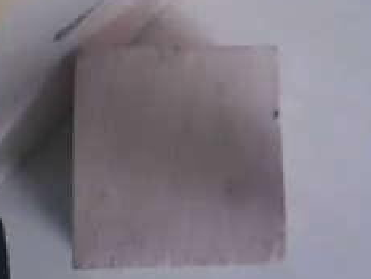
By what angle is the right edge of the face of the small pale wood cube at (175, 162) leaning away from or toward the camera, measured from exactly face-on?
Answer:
0 degrees
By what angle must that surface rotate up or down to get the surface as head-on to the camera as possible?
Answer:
Turn it 4 degrees down
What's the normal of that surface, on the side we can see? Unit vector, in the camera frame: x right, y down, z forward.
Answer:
(0.01, -0.10, -0.99)
